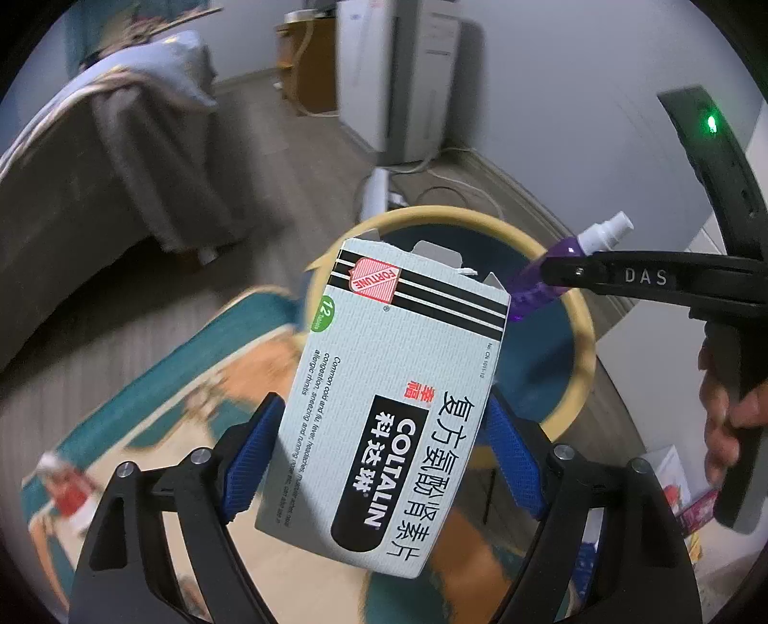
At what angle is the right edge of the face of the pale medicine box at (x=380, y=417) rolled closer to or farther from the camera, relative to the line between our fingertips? 3 degrees farther from the camera
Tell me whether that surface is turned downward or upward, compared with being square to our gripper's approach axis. upward
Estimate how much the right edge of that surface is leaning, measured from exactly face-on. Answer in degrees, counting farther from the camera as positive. 3
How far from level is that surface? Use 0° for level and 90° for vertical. 18 degrees
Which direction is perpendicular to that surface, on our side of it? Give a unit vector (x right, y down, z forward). (0.06, -0.27, -0.96)
